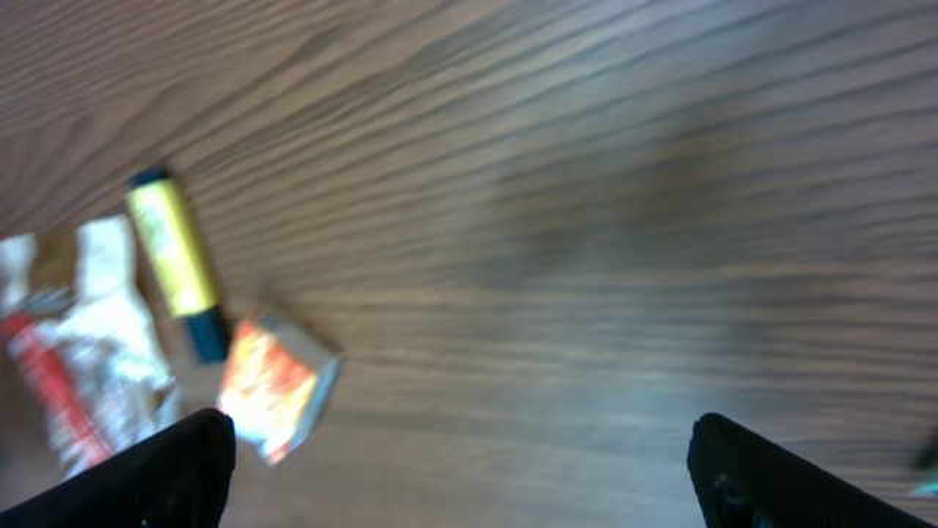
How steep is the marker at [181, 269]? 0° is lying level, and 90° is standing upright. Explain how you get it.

Ends: lower [219, 361]; upper [141, 171]
Axis, upper to lower (right, down, forward): (0.28, 0.94, 0.20)
Up: (-0.35, 0.32, -0.88)
Result: 2°

